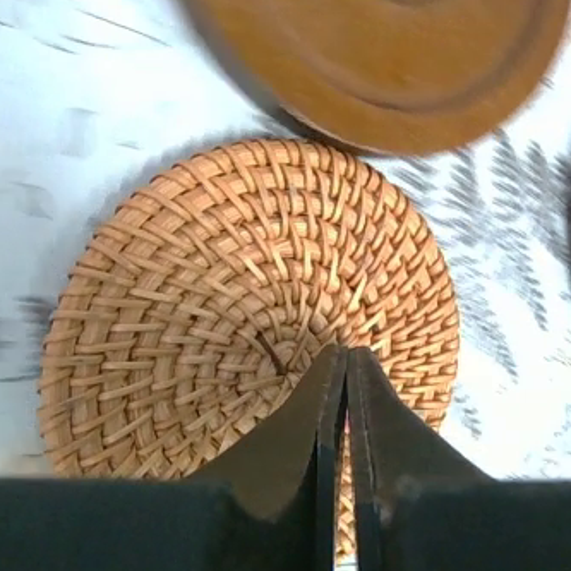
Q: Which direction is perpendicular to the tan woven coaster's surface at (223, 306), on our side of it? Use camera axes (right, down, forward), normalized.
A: x=0.36, y=0.09, z=-0.93
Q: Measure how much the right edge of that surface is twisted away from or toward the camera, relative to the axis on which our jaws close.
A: Away from the camera by 27°
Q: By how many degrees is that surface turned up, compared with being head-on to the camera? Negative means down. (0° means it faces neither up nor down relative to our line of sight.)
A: -7
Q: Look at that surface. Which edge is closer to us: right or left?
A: The left edge
